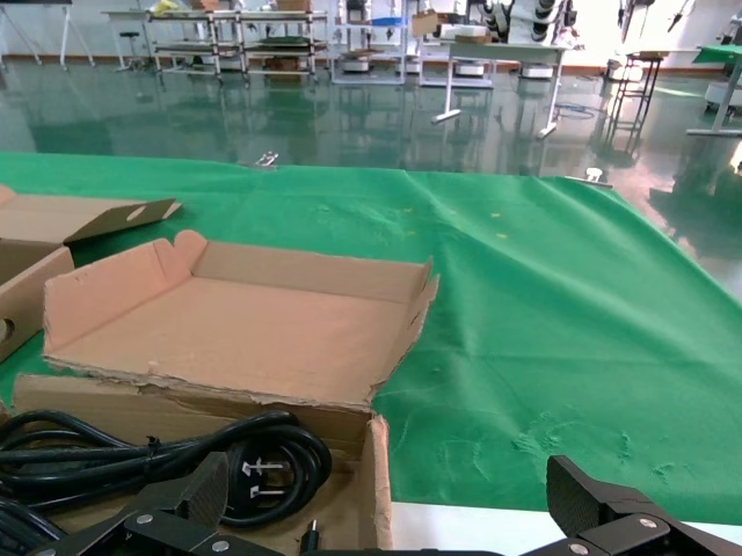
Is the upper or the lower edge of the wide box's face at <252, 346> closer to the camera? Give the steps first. Normal (right, down, forward): (0.04, -0.93, -0.36)
Result: lower
